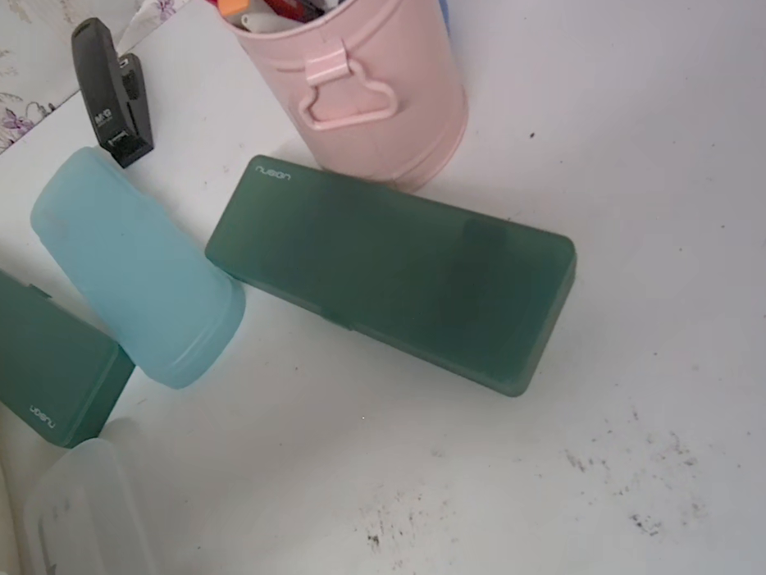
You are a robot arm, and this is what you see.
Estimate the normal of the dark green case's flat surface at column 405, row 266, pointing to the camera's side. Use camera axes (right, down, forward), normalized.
x=-0.30, y=-0.41, z=-0.86

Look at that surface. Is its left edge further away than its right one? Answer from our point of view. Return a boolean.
True

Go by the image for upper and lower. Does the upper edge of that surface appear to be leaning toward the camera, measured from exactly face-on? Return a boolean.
False

